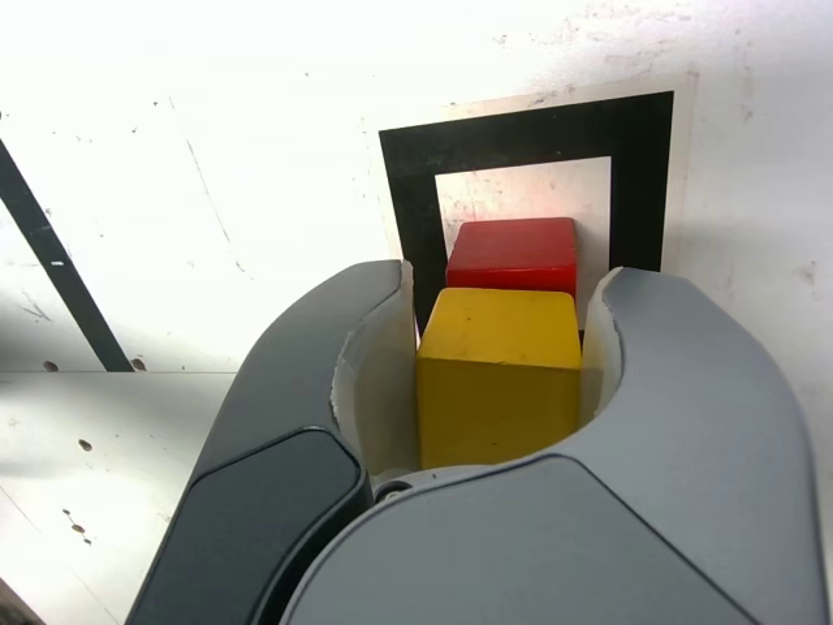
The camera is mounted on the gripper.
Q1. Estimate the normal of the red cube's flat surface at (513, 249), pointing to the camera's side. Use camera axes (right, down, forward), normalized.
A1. x=-0.12, y=-0.86, z=-0.50

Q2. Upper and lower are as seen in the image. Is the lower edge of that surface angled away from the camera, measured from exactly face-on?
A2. no

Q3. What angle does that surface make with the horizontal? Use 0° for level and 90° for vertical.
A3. 89°

